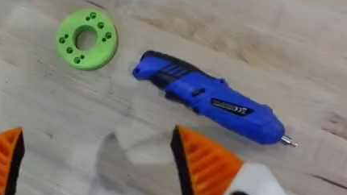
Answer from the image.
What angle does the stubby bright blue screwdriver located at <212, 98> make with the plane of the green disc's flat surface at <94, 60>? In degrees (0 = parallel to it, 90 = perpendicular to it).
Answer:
2 deg.
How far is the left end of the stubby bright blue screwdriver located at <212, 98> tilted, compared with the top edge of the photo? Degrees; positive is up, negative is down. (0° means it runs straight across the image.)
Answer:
30
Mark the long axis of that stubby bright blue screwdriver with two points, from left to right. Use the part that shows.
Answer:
<140, 57> and <296, 146>
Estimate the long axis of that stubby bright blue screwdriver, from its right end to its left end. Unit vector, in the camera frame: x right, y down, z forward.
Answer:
(-0.85, -0.52, 0.02)
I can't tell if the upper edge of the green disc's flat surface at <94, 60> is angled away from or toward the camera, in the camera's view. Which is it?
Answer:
Away from the camera.
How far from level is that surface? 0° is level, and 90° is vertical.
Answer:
0 deg.
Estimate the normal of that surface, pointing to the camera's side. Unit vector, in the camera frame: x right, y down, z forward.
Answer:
(0.08, -0.11, -0.99)
